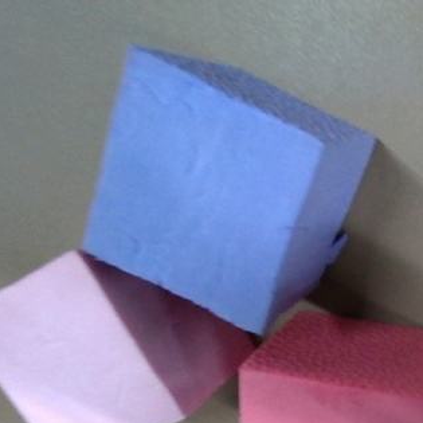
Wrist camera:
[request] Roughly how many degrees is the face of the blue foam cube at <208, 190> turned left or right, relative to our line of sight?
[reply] 29° left
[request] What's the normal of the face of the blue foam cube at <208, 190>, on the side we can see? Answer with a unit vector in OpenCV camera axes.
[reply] x=-0.48, y=0.14, z=-0.87
